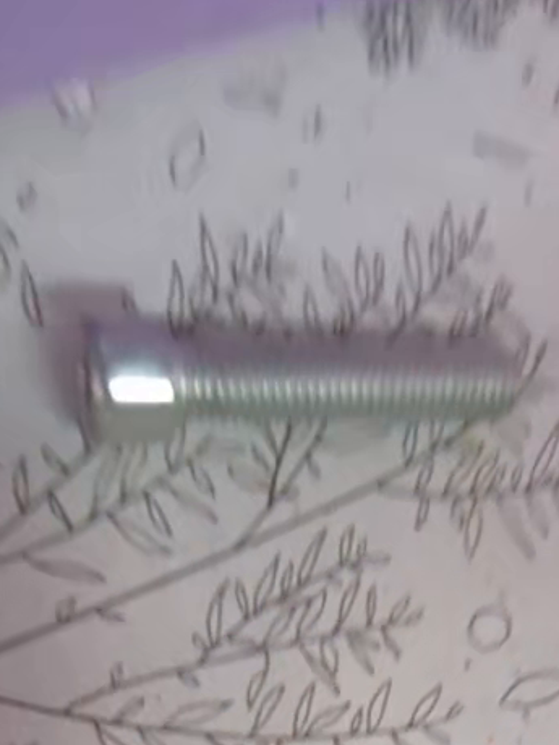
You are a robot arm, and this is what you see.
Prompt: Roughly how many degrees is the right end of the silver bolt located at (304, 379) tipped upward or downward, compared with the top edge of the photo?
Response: 0°

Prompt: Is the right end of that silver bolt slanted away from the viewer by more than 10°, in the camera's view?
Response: yes

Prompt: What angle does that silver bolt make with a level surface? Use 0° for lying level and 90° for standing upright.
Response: 7°

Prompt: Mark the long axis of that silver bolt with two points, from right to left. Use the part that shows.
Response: (524, 379) and (84, 379)

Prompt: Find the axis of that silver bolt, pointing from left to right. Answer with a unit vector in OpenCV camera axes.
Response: [0.93, 0.00, 0.38]

